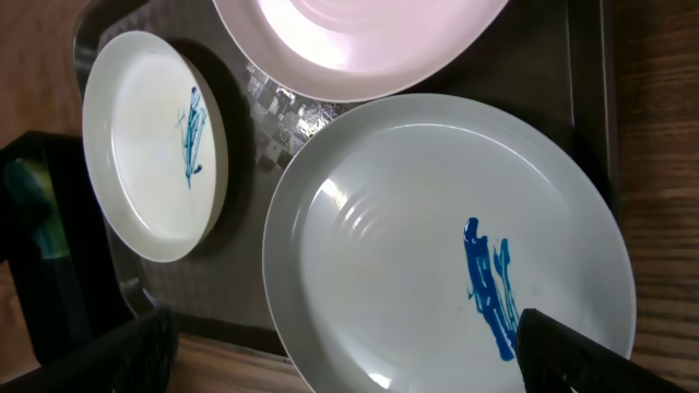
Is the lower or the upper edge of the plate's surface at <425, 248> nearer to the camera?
Upper

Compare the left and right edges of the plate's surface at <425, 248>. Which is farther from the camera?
Left

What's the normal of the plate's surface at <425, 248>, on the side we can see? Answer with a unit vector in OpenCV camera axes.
x=-0.48, y=0.15, z=-0.87

